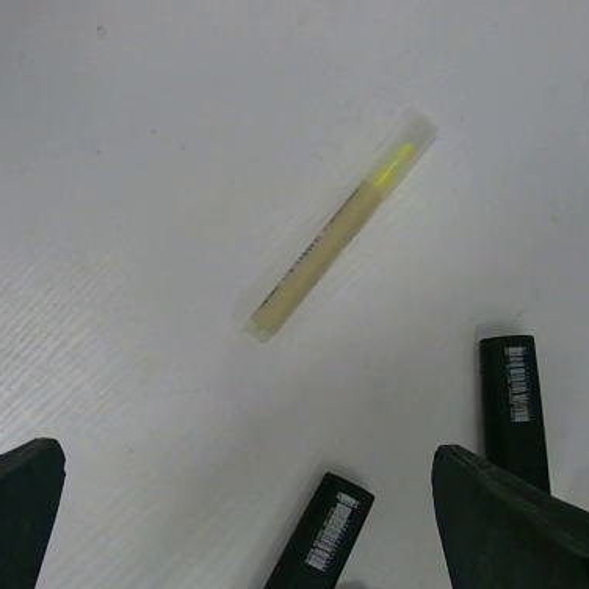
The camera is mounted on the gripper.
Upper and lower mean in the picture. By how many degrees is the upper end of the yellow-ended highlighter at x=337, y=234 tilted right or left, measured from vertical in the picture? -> Right by 40°.
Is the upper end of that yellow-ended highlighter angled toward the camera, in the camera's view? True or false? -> False.
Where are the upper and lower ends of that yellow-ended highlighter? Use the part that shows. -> x=429, y=122 and x=253, y=335
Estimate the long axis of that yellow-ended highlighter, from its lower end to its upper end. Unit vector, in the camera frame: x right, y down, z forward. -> (0.62, -0.75, 0.22)
